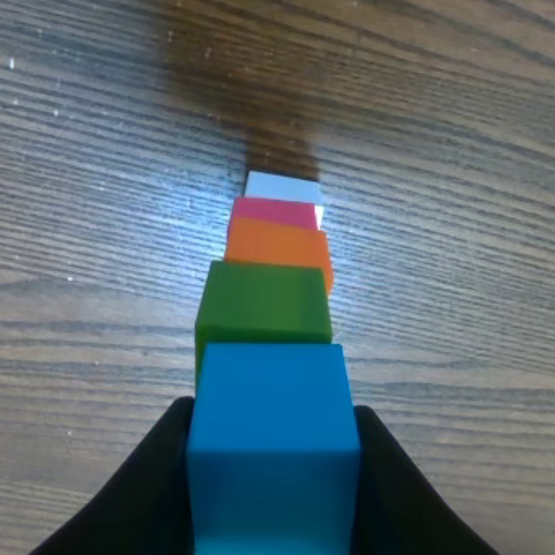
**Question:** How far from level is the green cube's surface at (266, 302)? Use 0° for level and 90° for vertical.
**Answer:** 84°.

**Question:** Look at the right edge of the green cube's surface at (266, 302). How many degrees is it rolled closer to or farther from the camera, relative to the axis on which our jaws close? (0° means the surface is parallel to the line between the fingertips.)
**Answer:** 1° farther.

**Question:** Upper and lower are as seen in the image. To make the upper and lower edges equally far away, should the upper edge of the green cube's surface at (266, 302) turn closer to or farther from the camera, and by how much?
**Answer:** Turn it 54° closer to the camera.

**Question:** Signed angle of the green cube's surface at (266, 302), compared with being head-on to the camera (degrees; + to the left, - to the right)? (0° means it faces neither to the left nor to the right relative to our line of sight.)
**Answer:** -4

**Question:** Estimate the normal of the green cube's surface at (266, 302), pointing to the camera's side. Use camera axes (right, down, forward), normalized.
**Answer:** x=0.05, y=-0.83, z=-0.55

